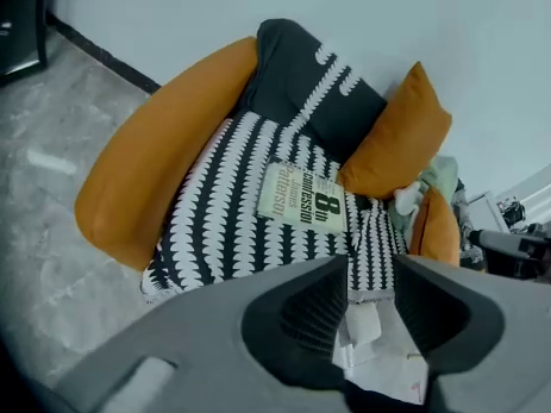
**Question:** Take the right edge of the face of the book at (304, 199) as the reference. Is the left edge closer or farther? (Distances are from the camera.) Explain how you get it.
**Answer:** Normal (right, down, forward): (0.36, -0.41, -0.84)
Result: closer

